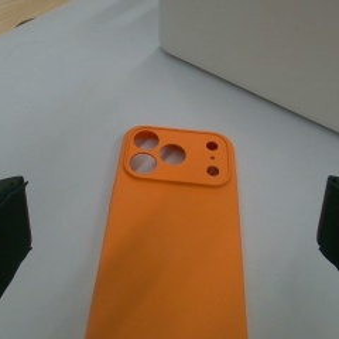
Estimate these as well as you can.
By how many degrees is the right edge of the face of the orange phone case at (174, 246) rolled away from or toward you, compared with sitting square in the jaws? 1 deg away
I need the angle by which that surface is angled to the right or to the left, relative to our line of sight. 7 deg right
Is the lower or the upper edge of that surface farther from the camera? Upper
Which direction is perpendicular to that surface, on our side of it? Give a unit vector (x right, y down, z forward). x=0.09, y=-0.55, z=-0.83
